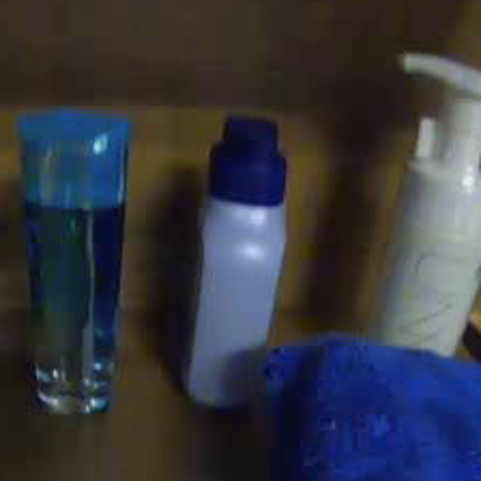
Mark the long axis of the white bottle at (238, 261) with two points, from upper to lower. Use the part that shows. (249, 116) and (218, 407)
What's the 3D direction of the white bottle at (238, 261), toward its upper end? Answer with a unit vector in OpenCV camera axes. [0.11, -0.96, -0.26]
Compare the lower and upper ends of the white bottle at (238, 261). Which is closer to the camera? Upper
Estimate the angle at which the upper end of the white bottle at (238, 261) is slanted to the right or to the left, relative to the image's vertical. 6 deg right
